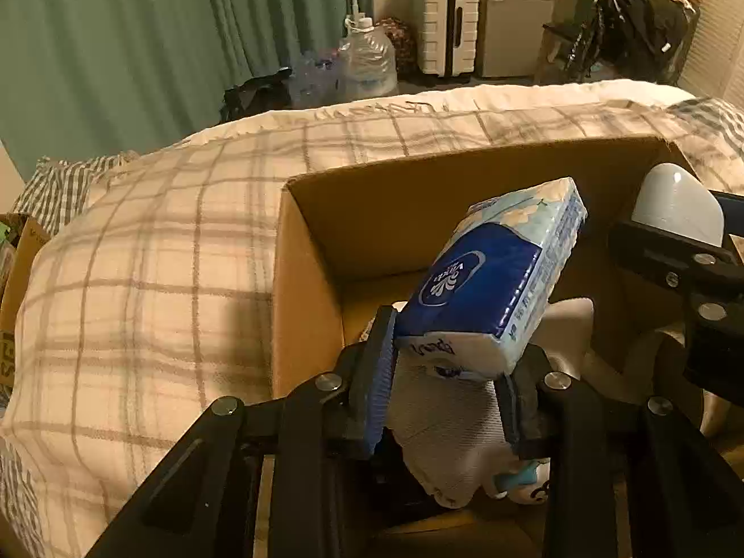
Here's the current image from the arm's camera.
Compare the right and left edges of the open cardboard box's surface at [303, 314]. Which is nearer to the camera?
left

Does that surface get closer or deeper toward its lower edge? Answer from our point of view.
closer

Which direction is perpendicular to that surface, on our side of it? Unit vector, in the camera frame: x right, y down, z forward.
[0.98, -0.14, -0.12]

